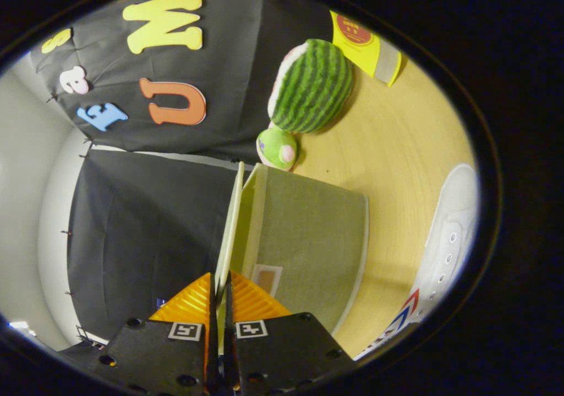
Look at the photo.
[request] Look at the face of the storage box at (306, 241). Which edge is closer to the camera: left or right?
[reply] left
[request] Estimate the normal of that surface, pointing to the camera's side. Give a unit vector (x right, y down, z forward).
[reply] [0.45, -0.22, -0.86]
